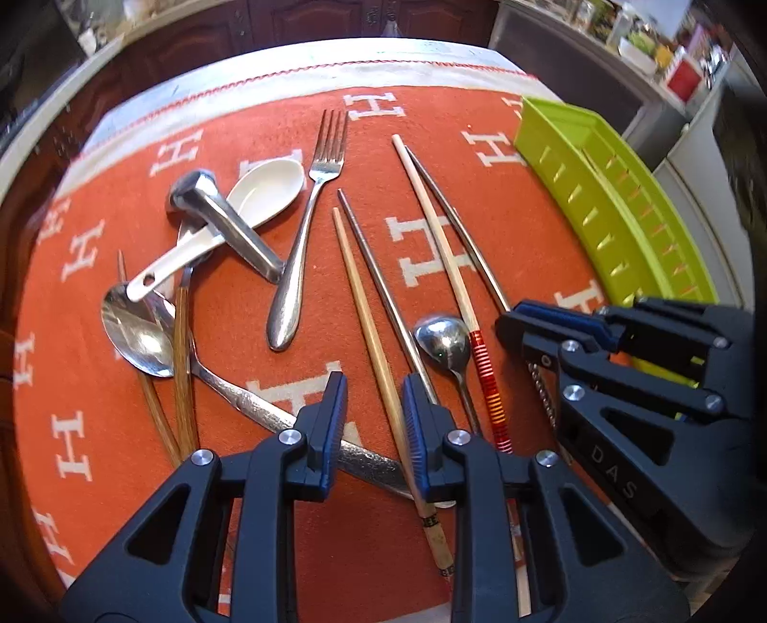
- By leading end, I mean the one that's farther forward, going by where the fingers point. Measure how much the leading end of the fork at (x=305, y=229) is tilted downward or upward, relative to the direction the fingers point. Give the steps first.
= Ends: upper (x=343, y=111); lower (x=276, y=351)
Axis, lower to upper (right, down, forward): (0.09, -0.93, 0.36)
Fingers: (-0.04, -0.30, 0.95)
Result: 52° up
